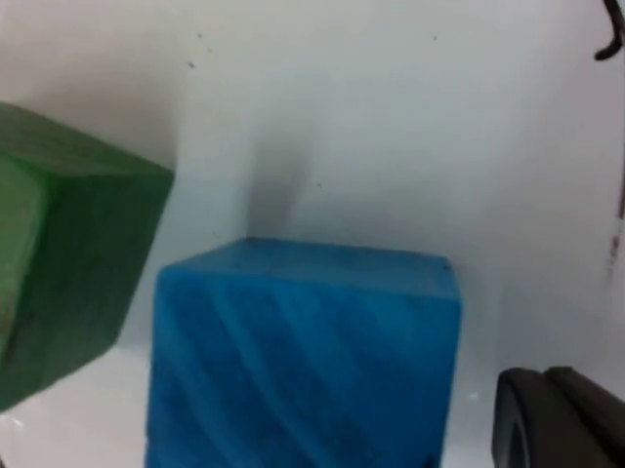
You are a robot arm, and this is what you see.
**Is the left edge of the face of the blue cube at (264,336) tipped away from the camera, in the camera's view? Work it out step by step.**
Normal (right, down, forward): (-0.18, 0.06, -0.98)
Result: Yes

